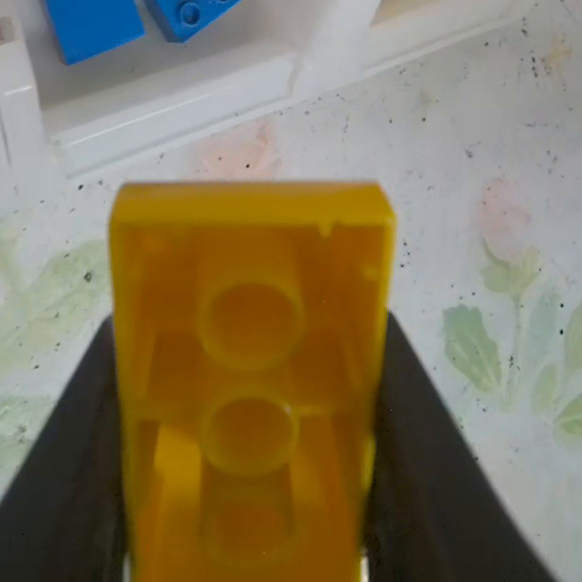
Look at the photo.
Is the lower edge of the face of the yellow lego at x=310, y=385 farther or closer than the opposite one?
farther
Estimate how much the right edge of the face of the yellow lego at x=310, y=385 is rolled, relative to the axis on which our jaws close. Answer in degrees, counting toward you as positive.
-2
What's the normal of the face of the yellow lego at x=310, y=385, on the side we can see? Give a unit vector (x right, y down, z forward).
[0.09, 0.54, -0.84]
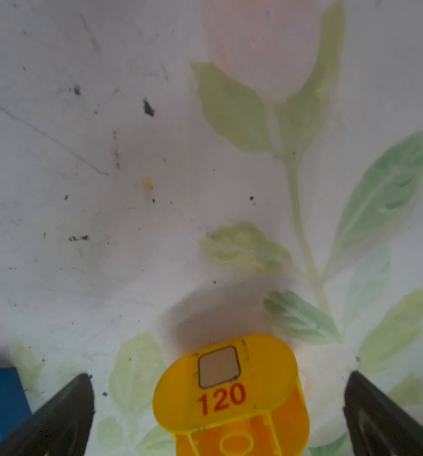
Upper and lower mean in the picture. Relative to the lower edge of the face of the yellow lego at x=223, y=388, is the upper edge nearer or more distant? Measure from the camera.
more distant
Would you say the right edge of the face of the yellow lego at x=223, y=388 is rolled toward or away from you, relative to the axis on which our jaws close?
toward
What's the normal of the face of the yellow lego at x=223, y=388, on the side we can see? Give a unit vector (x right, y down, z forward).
[-0.29, -0.90, -0.33]
